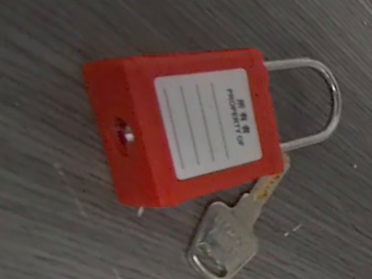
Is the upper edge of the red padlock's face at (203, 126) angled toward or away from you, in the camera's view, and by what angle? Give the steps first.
Normal (right, down, forward): (0.57, -0.03, -0.82)
Result: Away by 3 degrees
